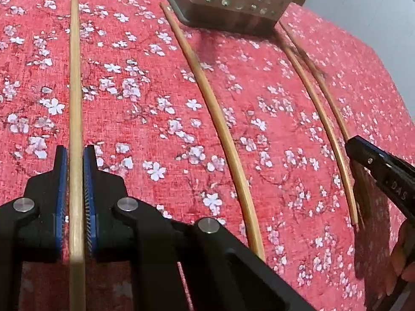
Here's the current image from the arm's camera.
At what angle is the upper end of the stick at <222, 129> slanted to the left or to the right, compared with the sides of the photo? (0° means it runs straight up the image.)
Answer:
Left by 21 degrees
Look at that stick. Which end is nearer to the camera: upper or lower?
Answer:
Lower
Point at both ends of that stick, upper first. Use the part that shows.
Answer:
<161, 3> and <259, 262>
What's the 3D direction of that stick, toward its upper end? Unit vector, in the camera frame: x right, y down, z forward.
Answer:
[-0.32, -0.90, 0.29]
